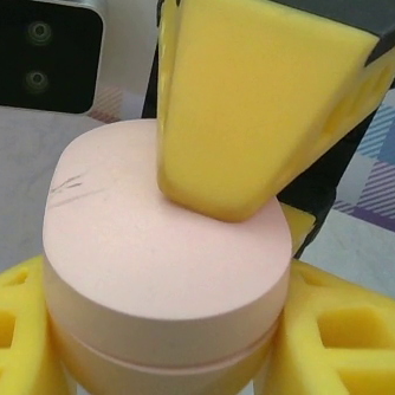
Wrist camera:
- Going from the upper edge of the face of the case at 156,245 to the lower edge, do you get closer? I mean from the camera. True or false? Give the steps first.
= Normal (right, down, forward): x=0.09, y=-0.78, z=-0.62
Result: True.
